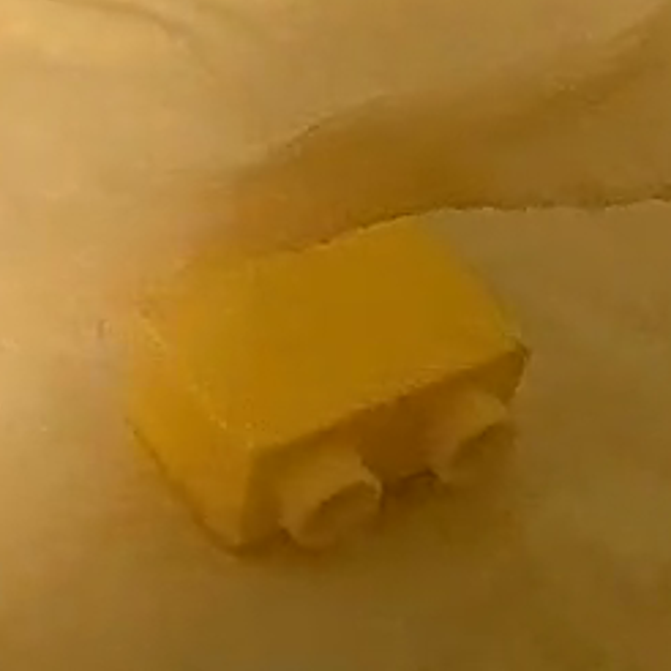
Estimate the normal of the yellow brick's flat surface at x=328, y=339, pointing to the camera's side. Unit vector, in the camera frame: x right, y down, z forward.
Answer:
x=0.09, y=-0.69, z=-0.71
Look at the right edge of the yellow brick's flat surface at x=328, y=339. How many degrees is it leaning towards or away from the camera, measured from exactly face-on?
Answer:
Away by 7 deg
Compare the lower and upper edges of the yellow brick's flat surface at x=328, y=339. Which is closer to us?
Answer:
Lower
